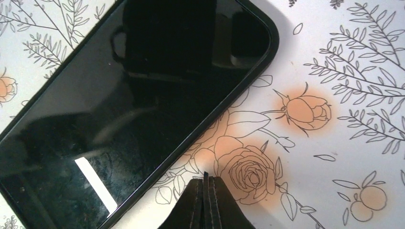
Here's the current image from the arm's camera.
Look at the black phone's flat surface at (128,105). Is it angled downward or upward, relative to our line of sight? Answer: up
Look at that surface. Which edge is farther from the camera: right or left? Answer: left
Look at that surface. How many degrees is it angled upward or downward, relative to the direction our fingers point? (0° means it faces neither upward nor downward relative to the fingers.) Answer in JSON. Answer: {"direction": "up", "degrees": 30}
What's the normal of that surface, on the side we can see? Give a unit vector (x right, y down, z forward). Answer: x=-0.20, y=-0.09, z=-0.98
